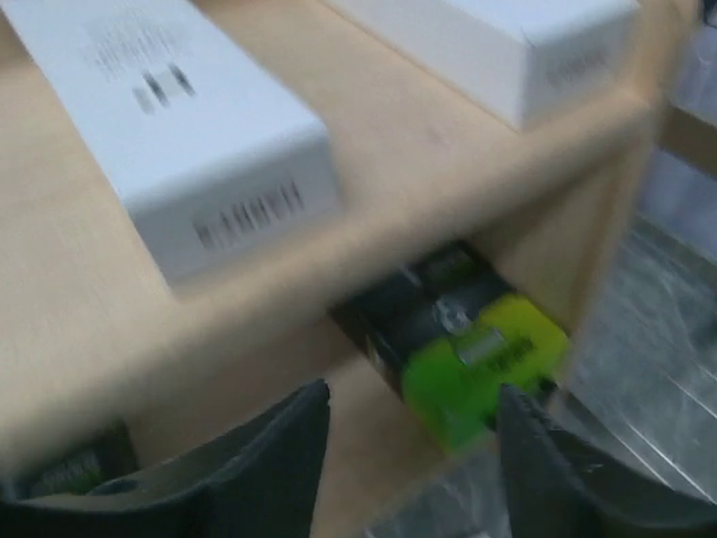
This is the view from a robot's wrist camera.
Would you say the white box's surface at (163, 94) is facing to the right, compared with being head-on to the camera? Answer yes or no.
no

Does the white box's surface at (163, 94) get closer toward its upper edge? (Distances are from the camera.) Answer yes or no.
no

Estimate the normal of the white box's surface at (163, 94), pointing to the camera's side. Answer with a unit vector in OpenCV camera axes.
(-0.13, -0.68, -0.73)

